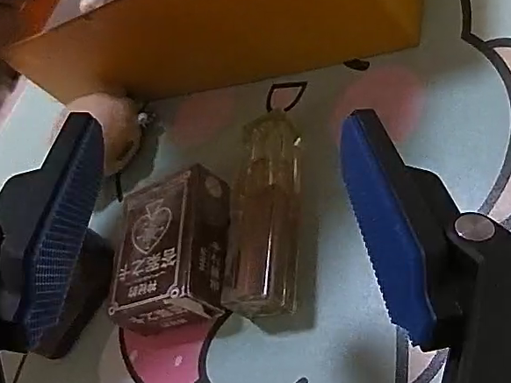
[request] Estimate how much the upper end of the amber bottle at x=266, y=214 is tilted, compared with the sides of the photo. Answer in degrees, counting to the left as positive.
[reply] -6
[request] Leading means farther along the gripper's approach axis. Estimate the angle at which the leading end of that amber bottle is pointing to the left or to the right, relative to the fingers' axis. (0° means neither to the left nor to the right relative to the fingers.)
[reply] 8 degrees right
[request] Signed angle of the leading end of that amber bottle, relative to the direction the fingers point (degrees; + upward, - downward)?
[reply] 25
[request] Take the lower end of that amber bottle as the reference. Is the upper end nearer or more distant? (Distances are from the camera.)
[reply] more distant
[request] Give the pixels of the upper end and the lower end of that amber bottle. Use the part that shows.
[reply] x=276, y=111 and x=255, y=316
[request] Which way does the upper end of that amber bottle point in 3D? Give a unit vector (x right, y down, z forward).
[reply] [0.09, -0.88, 0.47]
